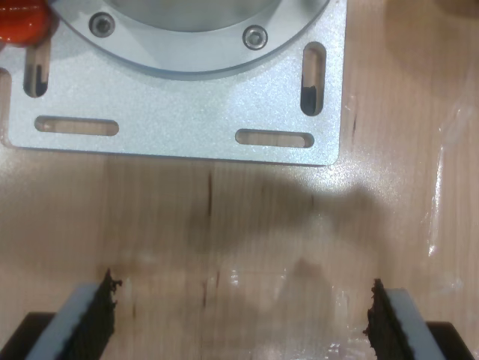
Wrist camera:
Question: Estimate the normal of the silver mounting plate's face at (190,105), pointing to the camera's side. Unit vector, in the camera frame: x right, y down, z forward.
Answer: (0.07, 0.02, -1.00)

